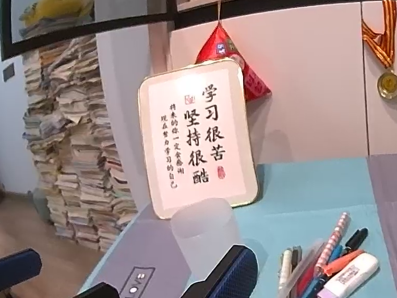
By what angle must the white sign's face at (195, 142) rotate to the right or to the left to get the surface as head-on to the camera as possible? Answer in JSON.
{"turn": "right", "degrees": 14}
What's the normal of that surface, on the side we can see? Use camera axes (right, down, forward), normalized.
[-0.24, -0.08, -0.97]
